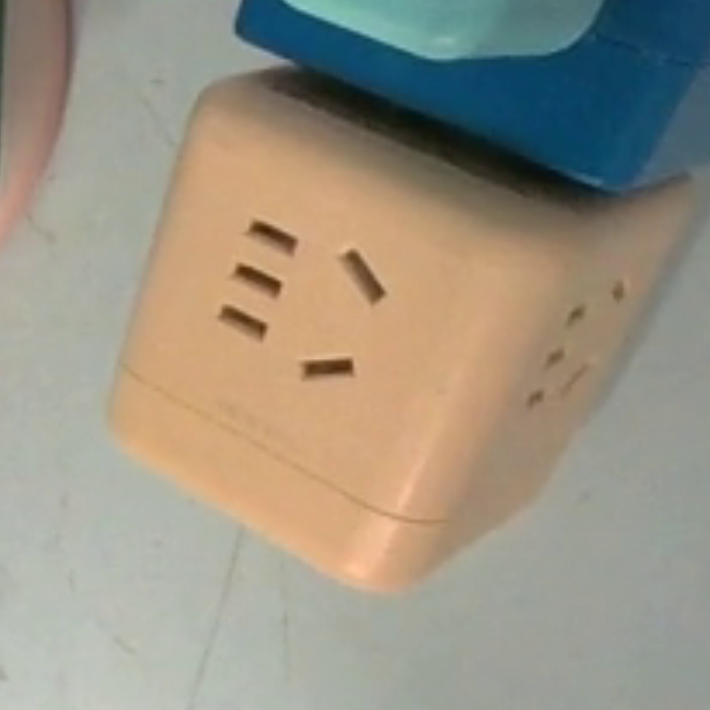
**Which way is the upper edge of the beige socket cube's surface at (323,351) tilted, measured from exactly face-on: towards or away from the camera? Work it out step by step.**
Normal (right, down, forward): (-0.44, 0.16, -0.88)
Result: Towards the camera.

